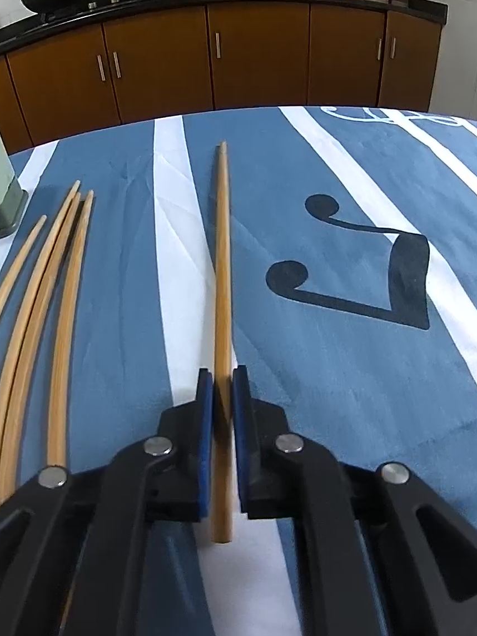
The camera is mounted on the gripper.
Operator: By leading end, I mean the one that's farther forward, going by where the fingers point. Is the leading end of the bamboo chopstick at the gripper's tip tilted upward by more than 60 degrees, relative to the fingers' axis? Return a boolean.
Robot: False
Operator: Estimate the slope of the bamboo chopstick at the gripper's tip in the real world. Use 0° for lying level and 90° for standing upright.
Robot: 1 degree.
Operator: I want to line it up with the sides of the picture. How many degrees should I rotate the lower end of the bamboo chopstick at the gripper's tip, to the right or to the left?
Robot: 0 degrees.
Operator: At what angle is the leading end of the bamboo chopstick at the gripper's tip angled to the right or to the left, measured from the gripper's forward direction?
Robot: 0 degrees.
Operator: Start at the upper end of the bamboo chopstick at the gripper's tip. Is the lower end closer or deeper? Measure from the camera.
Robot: Closer.
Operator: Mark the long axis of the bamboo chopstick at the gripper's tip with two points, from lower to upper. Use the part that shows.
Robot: column 222, row 542 and column 223, row 142
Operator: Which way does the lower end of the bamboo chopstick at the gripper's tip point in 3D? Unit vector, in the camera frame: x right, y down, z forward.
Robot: [0.03, 0.82, -0.57]
